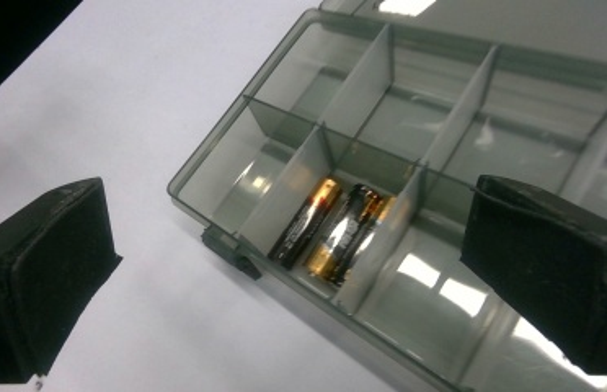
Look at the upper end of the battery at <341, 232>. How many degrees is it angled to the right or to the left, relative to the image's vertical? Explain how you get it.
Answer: Ends: upper <370, 188>; lower <313, 276>
Result: right by 33 degrees
